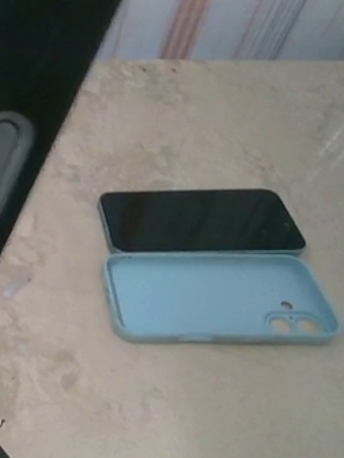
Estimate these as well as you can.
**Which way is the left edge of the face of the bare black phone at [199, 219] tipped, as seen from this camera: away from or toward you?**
Toward.

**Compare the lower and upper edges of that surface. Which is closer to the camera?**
Lower.

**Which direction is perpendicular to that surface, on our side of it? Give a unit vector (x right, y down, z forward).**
x=0.29, y=-0.68, z=-0.68

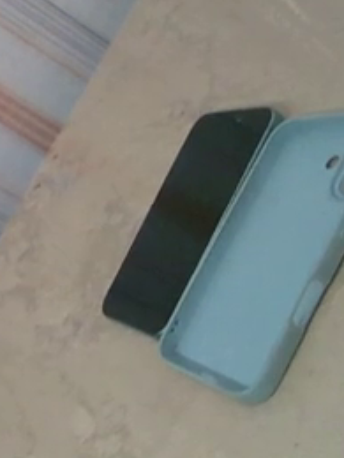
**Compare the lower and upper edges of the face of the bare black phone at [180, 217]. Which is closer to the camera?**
Lower.

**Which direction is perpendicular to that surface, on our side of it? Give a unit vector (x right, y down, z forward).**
x=-0.70, y=-0.46, z=-0.54

